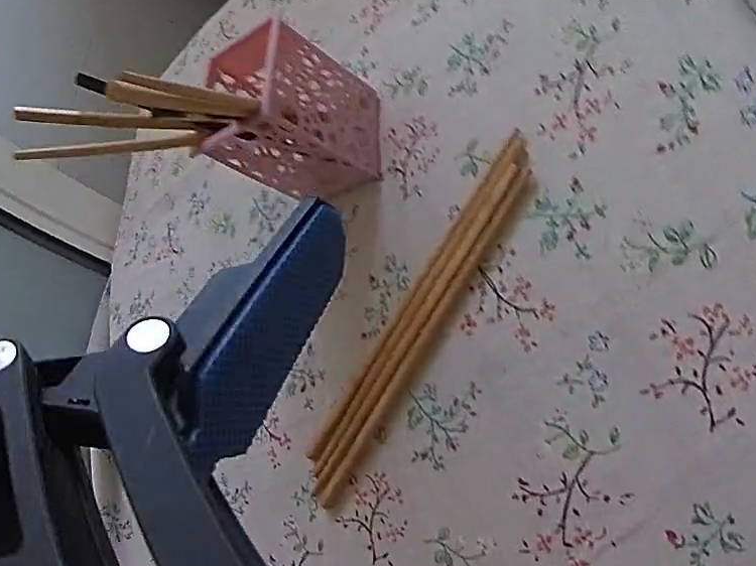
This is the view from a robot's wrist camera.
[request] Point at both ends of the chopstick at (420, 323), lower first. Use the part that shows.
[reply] (311, 498) and (531, 144)
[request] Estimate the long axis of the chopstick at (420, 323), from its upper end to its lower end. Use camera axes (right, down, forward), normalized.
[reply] x=-0.51, y=0.83, z=0.23
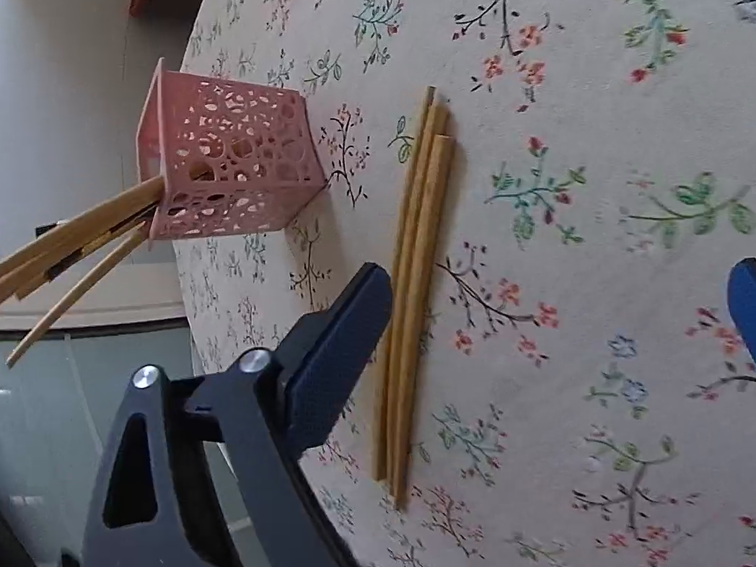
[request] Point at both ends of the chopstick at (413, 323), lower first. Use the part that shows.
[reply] (397, 508) and (446, 135)
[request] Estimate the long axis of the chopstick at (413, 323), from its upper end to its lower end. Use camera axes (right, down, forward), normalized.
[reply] x=-0.13, y=0.90, z=0.41
